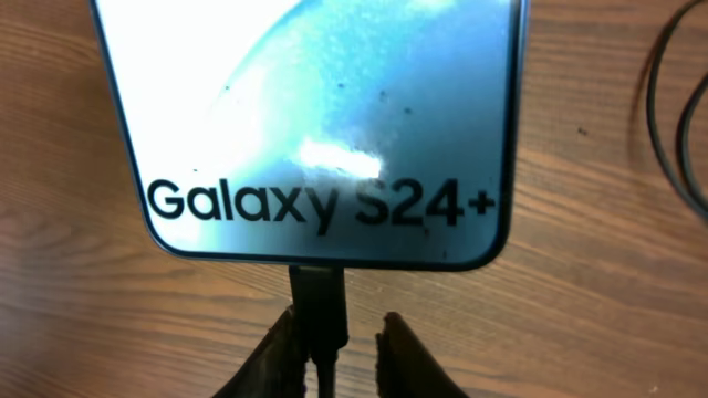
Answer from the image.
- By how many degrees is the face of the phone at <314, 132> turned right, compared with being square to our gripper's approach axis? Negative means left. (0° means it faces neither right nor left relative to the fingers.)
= -7
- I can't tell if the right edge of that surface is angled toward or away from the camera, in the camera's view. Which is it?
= toward the camera
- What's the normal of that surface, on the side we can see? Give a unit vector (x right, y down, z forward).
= [-0.12, 0.29, -0.95]
